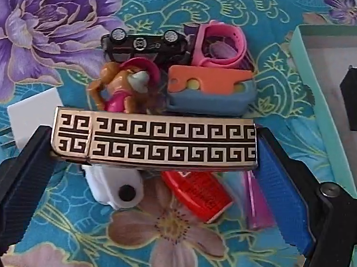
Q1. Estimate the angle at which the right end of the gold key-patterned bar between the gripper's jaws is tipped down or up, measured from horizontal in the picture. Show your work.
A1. Ends: right 257,147; left 53,130
Result: 5 degrees down

